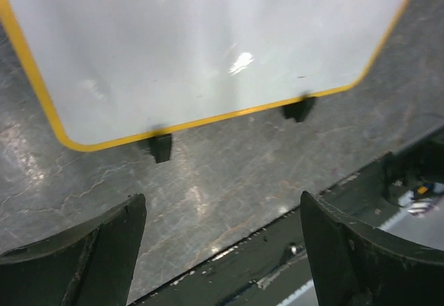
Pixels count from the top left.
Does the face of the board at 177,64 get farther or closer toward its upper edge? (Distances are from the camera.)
closer

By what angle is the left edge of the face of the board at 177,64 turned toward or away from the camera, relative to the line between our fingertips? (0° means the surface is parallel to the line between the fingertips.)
toward by 27°

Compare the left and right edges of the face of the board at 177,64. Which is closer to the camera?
left

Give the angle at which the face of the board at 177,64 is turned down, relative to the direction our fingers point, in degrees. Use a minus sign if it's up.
3

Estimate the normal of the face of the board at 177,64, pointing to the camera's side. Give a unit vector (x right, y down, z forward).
x=0.45, y=0.68, z=-0.58

